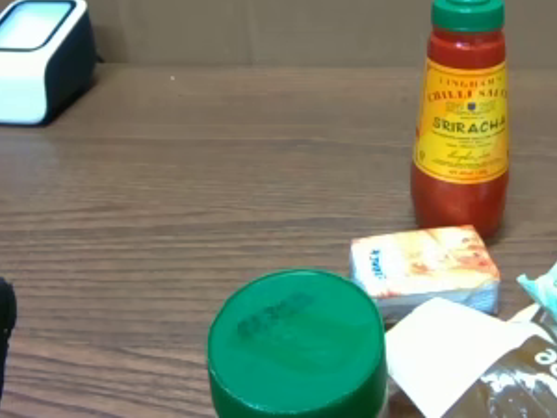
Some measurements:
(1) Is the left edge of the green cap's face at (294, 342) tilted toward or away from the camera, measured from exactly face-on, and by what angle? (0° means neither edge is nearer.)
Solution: away by 3°
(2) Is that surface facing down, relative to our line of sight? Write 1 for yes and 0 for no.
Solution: 0
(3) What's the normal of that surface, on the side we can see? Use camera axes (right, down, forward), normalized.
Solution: (-0.05, -0.79, -0.61)
